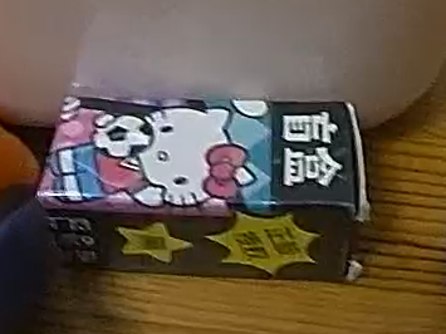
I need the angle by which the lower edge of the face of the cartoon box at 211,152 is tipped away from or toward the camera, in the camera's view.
Toward the camera by 40 degrees

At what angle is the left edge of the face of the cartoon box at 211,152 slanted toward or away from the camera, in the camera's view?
Away from the camera by 2 degrees

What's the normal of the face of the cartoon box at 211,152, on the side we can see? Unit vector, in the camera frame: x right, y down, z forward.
(-0.02, -0.63, -0.77)

